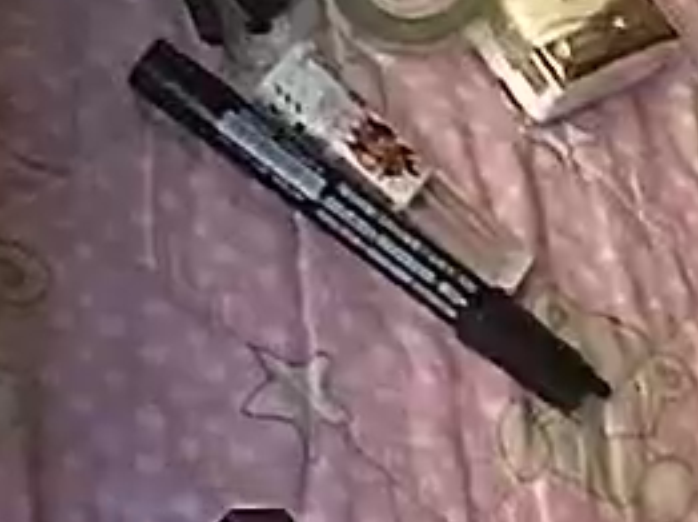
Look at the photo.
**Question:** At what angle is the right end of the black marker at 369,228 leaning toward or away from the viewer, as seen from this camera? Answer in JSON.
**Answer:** {"direction": "away", "degrees": 6}

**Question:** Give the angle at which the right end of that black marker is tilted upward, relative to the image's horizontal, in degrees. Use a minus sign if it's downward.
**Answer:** -38

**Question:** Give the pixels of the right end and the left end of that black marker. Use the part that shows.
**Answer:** 594,406 and 140,54

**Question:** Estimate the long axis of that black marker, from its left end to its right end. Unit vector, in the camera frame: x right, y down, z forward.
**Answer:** (0.79, 0.60, 0.10)

